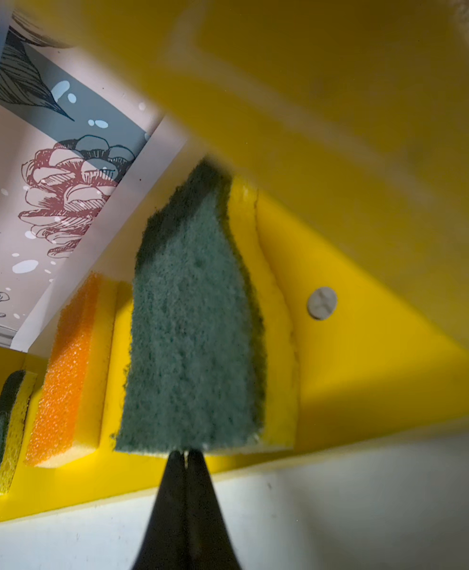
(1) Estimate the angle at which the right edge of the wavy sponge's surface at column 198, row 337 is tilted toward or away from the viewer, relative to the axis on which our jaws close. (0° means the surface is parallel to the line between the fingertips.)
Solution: Toward by 49°.
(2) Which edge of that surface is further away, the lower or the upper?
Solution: Upper.
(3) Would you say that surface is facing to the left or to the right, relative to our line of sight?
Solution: Left.
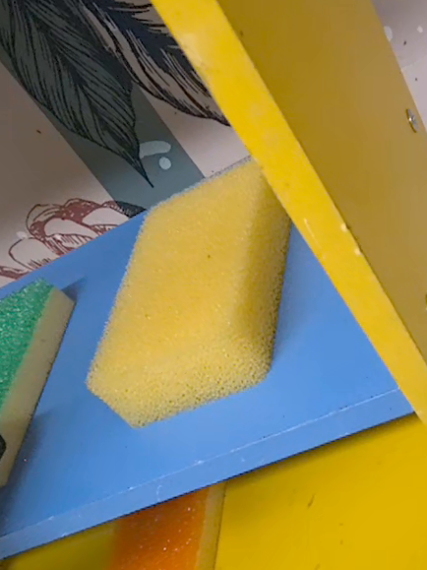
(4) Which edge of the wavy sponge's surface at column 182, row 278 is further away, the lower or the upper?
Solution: Upper.
